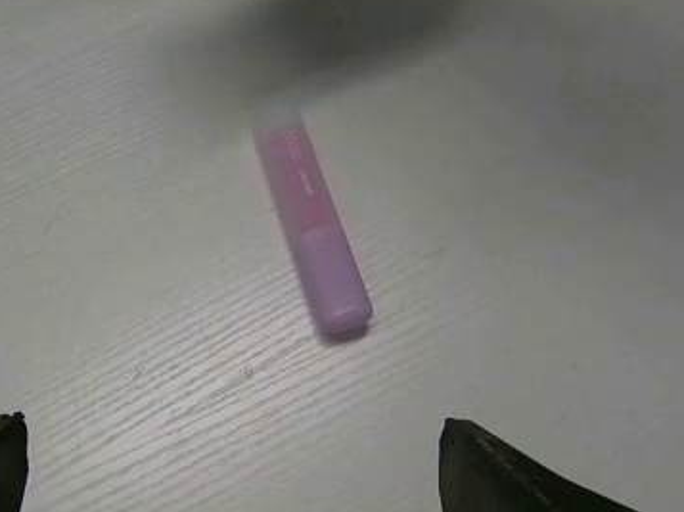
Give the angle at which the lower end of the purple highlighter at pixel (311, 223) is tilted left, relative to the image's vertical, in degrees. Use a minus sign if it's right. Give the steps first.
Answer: Ends: lower (350, 335); upper (271, 107)
Result: -19
